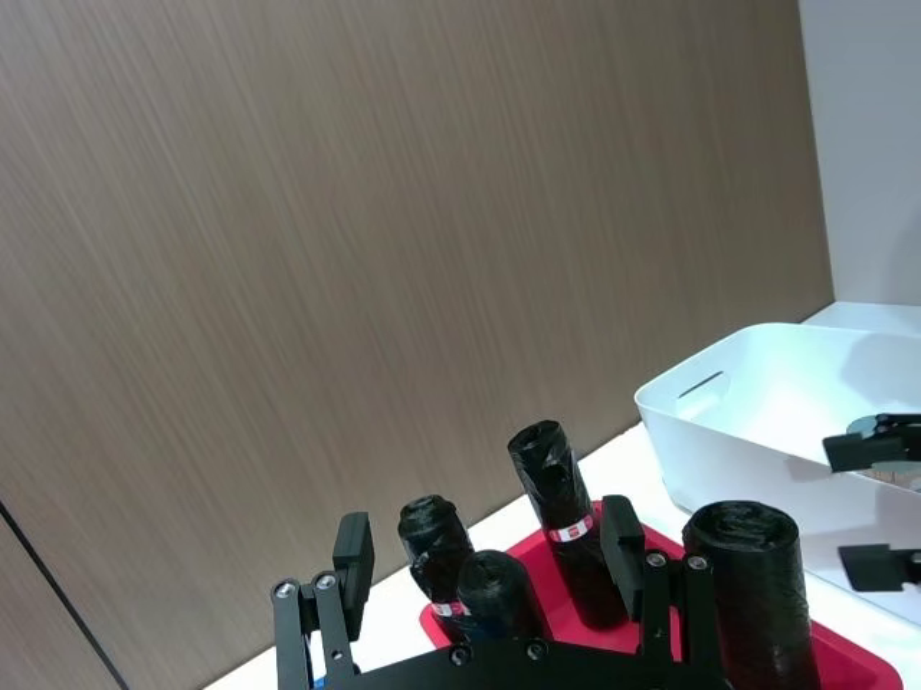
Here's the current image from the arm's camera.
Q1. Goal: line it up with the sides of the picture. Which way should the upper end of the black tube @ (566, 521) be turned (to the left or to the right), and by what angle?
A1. Turn it right by 19 deg

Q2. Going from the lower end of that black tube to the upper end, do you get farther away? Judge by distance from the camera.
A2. No

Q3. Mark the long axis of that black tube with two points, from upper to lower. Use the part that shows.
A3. (532, 424) and (604, 629)

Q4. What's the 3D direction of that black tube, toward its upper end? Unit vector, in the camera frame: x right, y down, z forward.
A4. x=-0.34, y=-0.93, z=-0.16

